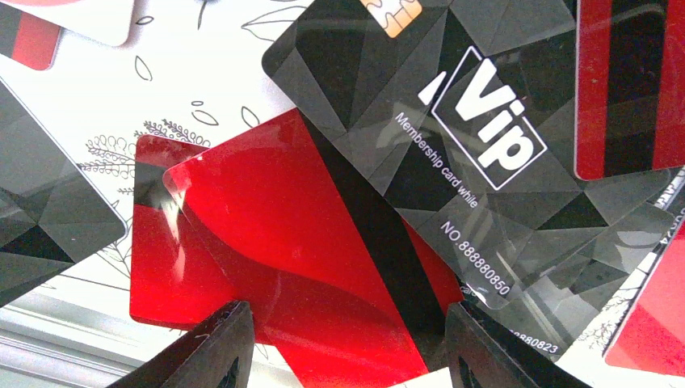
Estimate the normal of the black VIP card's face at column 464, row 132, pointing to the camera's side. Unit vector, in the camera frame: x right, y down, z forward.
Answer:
(0.04, 0.31, -0.95)
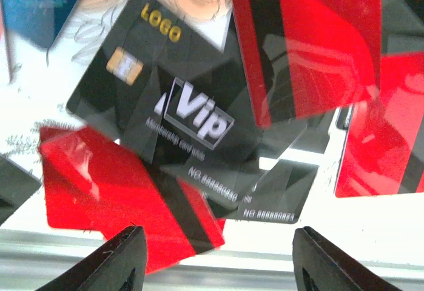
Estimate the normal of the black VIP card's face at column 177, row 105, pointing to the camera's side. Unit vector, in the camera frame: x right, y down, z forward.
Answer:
(0.10, 0.40, -0.91)
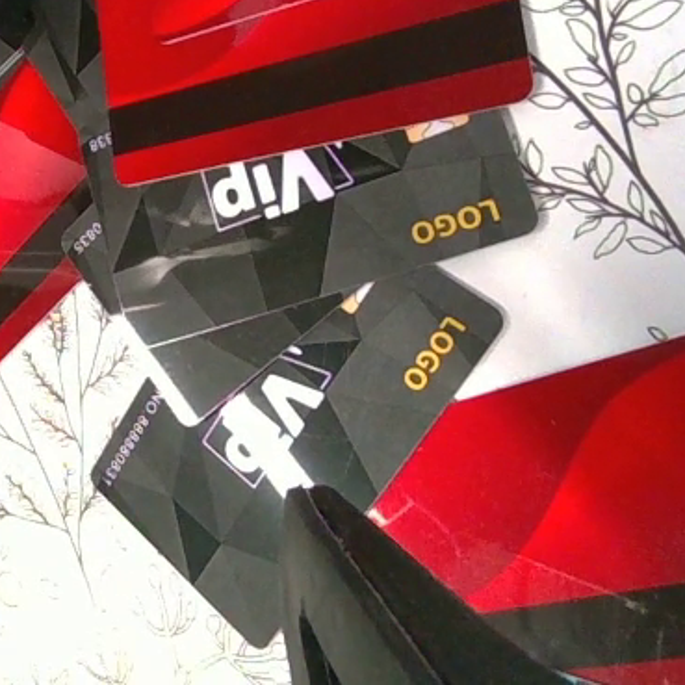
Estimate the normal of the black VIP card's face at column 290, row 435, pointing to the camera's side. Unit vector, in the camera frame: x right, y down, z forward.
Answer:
(-0.31, 0.10, -0.95)
